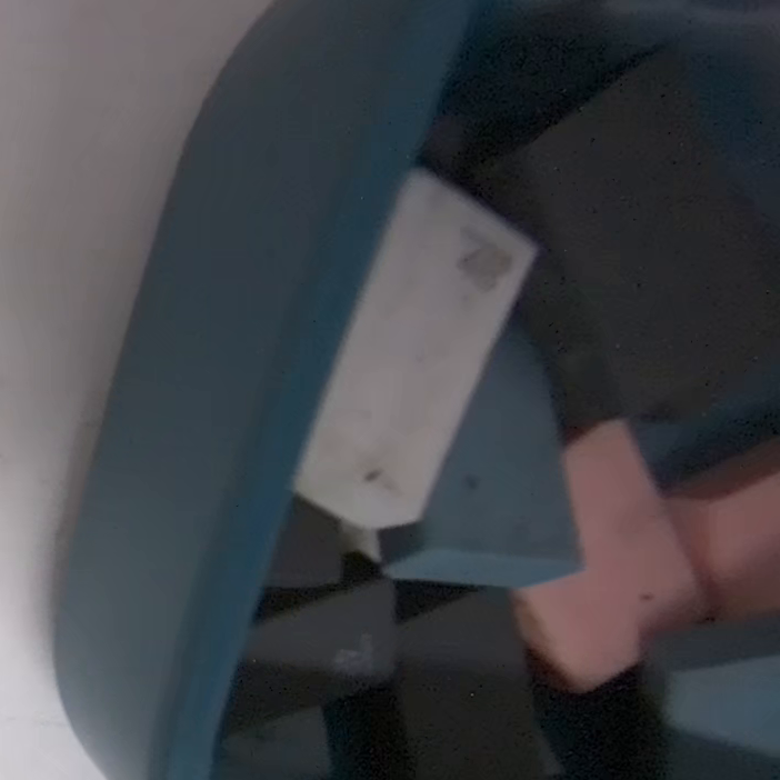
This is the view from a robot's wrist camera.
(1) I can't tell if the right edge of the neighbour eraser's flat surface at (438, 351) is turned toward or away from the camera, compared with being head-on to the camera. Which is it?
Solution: Away
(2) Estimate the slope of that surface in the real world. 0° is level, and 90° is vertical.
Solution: 17°
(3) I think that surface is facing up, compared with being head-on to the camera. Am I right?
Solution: Yes
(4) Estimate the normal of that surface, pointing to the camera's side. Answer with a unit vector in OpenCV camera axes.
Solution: [0.79, -0.12, -0.60]
